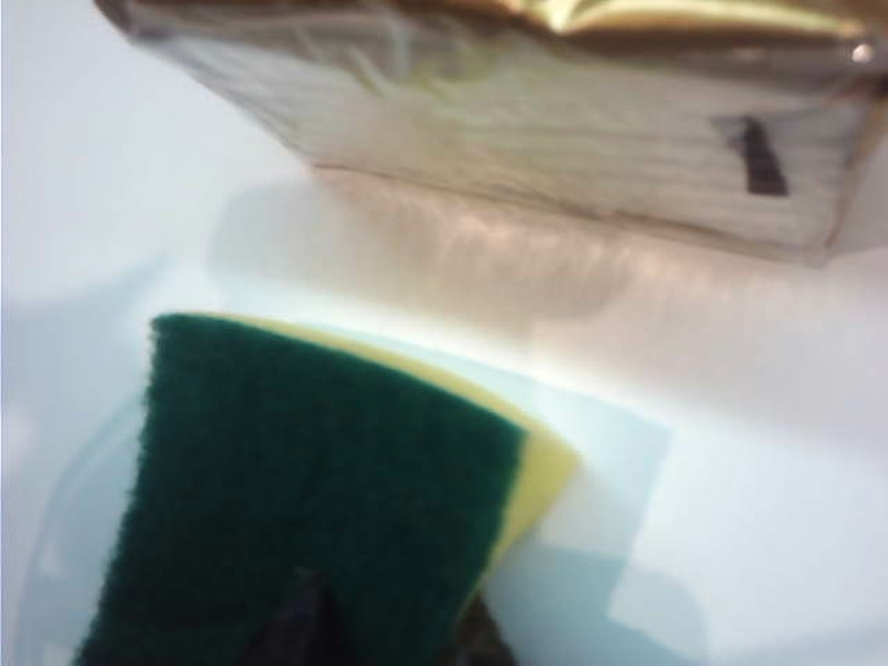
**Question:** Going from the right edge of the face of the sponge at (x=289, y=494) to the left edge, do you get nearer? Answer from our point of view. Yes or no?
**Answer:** no

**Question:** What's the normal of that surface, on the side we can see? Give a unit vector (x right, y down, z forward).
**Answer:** x=-0.38, y=-0.21, z=-0.90

